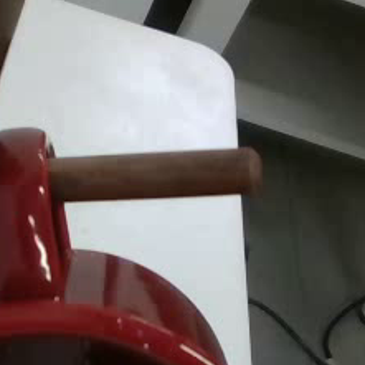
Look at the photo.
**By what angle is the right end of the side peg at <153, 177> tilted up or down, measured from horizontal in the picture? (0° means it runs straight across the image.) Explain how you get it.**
Ends: right <260, 170>; left <50, 183>
Result: 4 deg up

